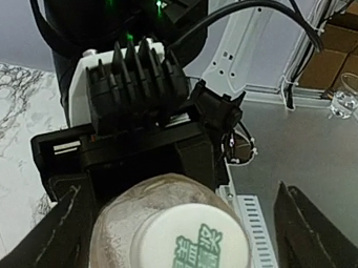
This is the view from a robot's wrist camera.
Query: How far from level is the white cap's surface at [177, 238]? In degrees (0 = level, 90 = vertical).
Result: 20 degrees.
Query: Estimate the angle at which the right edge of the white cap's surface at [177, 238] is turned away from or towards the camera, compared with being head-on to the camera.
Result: Towards by 2 degrees.
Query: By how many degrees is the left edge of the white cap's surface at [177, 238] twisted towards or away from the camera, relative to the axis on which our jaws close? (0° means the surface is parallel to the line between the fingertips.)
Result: Away by 1 degree.
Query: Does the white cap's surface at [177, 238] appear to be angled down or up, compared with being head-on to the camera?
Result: Up.
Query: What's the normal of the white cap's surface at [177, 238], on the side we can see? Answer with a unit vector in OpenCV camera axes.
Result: x=-0.03, y=-0.56, z=-0.83
